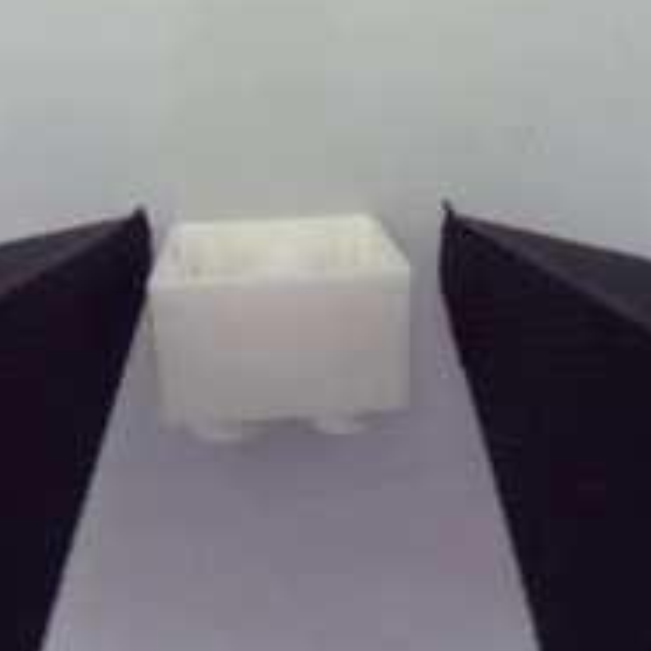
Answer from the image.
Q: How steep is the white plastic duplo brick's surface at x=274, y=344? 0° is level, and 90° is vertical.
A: 1°
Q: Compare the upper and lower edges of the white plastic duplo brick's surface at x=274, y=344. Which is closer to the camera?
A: upper
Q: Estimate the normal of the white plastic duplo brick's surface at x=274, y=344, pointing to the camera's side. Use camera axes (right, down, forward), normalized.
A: (0.09, 0.33, -0.94)
